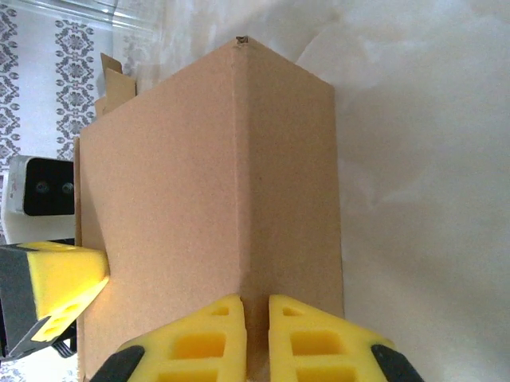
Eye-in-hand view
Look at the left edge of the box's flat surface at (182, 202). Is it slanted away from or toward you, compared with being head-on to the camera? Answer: Away.
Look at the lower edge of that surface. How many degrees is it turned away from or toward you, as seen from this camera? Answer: Away by 3°.
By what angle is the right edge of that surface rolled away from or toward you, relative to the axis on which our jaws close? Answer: Toward by 44°.
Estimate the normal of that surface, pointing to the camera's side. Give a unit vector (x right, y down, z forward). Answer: x=-0.70, y=0.01, z=-0.72
